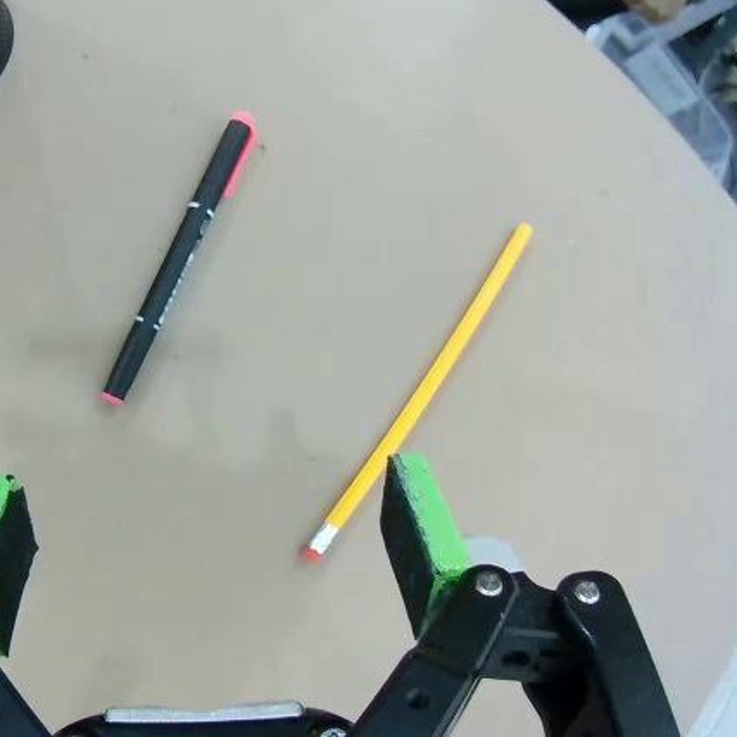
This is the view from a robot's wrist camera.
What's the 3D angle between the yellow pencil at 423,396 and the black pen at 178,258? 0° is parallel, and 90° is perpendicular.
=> 13°
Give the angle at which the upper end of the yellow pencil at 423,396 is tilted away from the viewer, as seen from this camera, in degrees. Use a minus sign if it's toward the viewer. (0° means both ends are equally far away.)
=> 19
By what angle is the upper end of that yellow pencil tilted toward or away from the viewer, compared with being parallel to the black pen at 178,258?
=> 6° away
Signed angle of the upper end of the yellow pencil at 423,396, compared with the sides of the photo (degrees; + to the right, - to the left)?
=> 34
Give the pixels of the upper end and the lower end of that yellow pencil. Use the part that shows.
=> 527,225 and 306,559
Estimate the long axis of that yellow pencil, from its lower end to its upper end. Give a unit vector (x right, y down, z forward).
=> x=0.56, y=-0.78, z=0.28
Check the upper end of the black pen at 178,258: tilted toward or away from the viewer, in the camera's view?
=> Away
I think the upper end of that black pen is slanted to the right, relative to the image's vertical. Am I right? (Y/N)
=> Y
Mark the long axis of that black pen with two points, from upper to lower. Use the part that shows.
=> 250,115 and 109,402
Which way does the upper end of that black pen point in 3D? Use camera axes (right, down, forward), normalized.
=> x=0.38, y=-0.90, z=0.20
